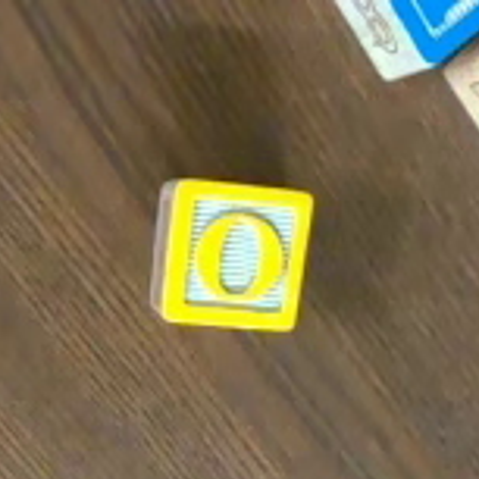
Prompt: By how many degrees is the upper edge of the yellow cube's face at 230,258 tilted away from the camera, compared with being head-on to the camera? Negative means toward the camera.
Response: -5

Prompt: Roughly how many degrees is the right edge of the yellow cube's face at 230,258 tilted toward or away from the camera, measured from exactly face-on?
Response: 9 degrees away

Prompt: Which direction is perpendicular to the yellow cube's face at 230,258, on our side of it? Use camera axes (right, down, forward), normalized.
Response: x=0.17, y=0.07, z=-0.98

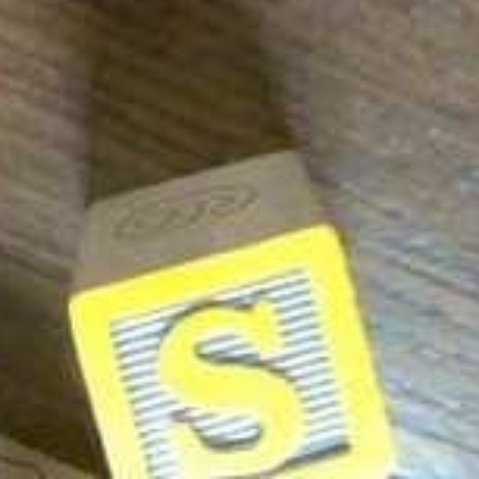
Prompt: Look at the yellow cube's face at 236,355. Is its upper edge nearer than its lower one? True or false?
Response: True

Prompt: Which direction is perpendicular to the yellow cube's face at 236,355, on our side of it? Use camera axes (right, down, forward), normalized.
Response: x=0.08, y=0.28, z=-0.96

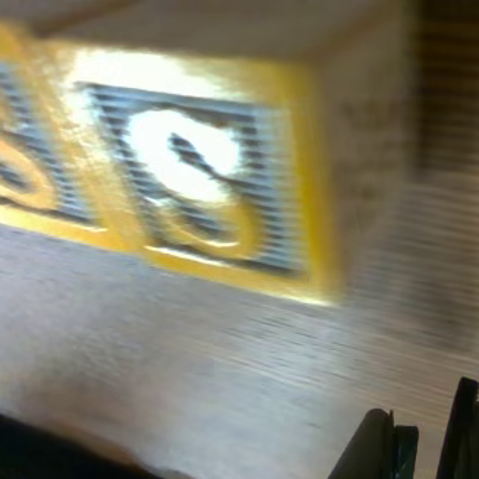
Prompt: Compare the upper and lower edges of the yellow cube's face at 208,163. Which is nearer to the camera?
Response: Upper

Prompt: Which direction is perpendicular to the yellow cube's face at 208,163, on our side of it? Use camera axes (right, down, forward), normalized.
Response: x=-0.51, y=0.60, z=-0.61

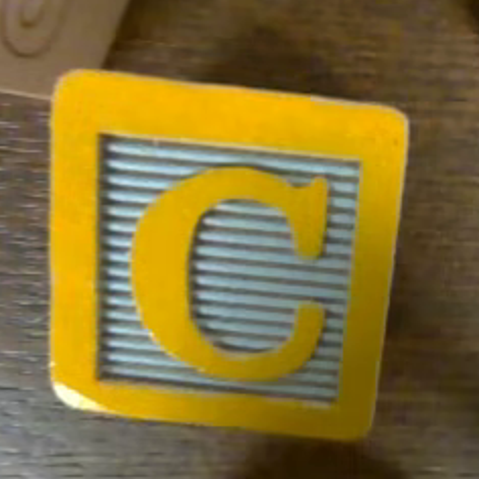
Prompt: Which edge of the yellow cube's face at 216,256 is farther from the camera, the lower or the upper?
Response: Lower

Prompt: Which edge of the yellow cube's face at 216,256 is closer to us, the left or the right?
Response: Right

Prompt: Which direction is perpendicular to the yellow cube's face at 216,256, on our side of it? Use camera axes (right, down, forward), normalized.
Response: x=-0.19, y=0.12, z=-0.97

